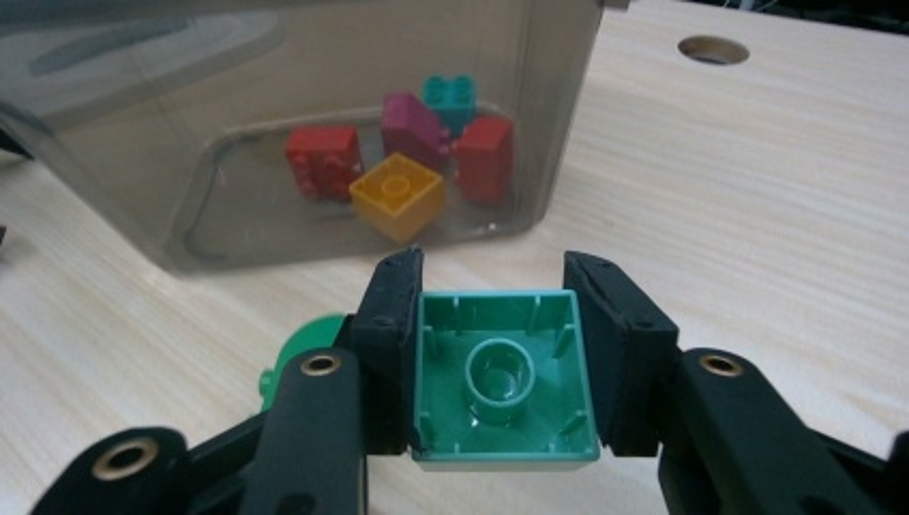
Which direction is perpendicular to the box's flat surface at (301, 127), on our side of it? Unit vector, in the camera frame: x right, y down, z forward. x=0.14, y=0.82, z=-0.56
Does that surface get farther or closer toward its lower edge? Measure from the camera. Farther
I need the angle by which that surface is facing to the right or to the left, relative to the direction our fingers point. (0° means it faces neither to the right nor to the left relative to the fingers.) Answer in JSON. {"direction": "right", "degrees": 10}
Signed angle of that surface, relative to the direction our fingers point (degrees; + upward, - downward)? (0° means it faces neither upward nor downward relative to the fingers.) -38
